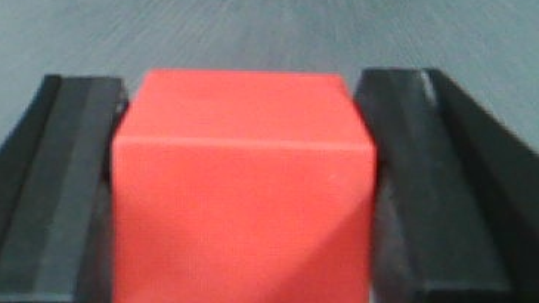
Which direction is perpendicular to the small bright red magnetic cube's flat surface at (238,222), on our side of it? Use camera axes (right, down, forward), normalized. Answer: [0.05, 0.49, -0.87]
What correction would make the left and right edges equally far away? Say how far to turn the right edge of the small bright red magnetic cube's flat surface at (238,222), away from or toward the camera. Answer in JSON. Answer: {"turn": "toward", "degrees": 1}
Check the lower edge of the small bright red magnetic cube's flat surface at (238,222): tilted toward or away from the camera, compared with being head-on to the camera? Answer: away
